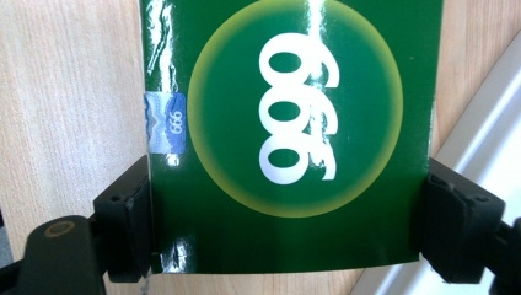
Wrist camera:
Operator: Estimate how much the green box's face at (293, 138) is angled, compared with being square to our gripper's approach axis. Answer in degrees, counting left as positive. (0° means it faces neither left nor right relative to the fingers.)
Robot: -2
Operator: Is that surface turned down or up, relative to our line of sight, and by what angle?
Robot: 9 deg down
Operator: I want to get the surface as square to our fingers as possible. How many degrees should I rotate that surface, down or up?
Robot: turn it 7 deg down
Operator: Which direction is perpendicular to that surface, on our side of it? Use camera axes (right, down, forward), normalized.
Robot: (0.05, 0.18, -0.98)
